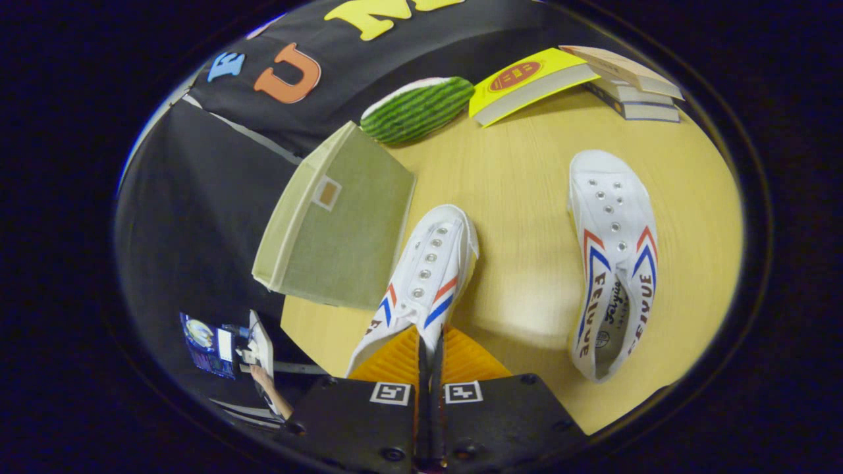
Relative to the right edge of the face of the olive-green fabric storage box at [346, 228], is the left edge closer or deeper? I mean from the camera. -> closer
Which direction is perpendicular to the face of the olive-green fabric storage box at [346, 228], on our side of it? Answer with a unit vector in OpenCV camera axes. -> (0.82, -0.06, -0.57)
